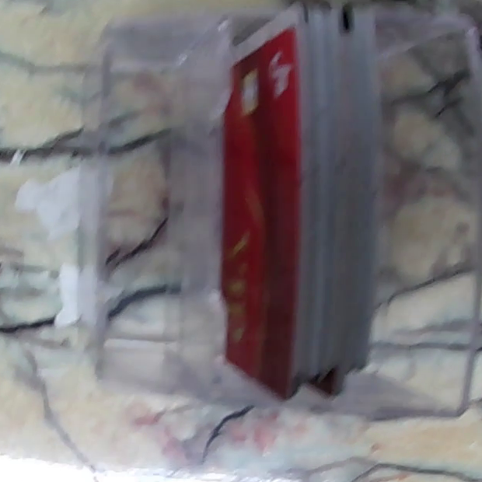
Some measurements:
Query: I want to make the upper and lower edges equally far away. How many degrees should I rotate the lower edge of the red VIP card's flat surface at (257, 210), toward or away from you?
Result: turn it 4 degrees away from me
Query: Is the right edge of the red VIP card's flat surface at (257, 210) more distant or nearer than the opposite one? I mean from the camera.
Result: nearer
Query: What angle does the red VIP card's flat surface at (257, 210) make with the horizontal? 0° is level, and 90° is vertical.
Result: 66 degrees
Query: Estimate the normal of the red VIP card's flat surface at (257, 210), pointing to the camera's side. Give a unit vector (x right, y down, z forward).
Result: x=-0.90, y=-0.01, z=-0.43
